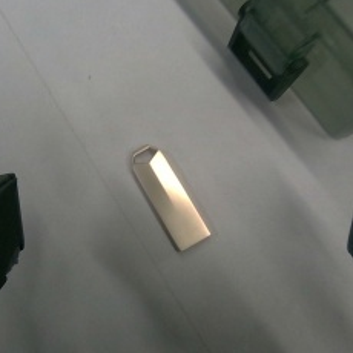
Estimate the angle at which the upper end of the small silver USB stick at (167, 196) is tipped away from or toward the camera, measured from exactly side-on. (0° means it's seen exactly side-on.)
5 deg away from the camera
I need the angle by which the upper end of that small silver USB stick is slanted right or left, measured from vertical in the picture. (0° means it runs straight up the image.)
30 deg left
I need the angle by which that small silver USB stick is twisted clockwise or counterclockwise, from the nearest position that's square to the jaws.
33 deg counterclockwise
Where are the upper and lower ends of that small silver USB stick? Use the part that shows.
(140, 149) and (195, 244)
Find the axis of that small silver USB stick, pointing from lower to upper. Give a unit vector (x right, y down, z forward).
x=-0.50, y=-0.86, z=0.13
